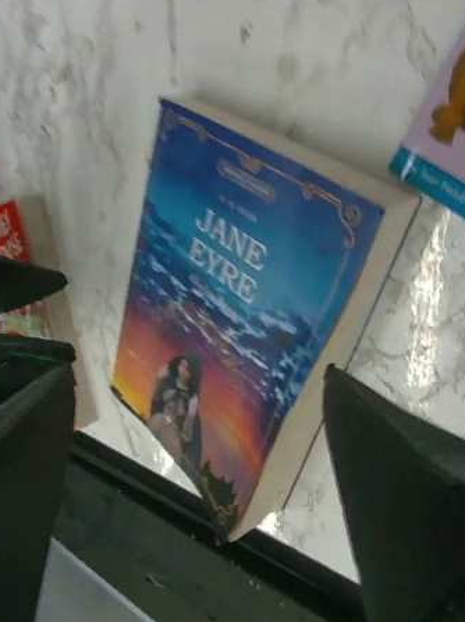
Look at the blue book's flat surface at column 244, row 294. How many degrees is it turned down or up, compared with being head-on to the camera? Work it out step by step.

Normal (right, down, forward): [-0.71, 0.19, -0.67]
Result: 14° down

